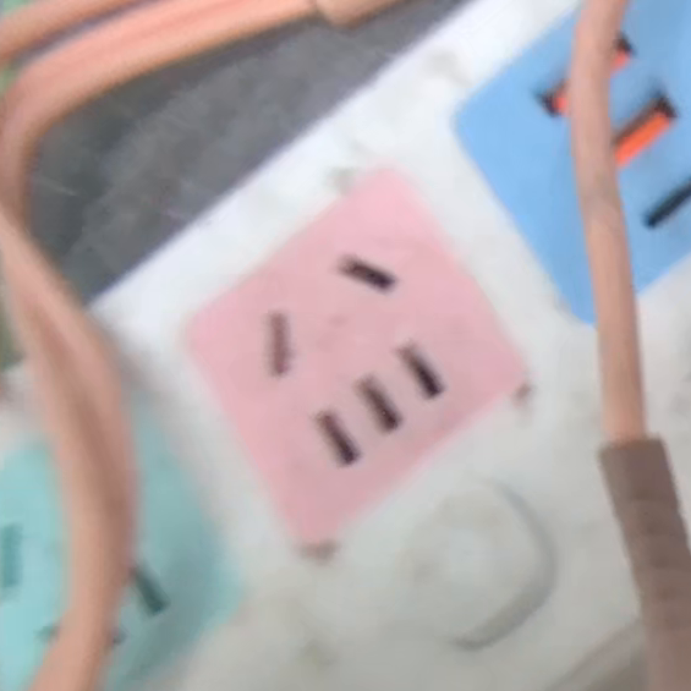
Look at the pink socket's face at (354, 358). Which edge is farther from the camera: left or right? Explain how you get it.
Normal (right, down, forward): x=-0.60, y=-0.42, z=-0.68
Result: left
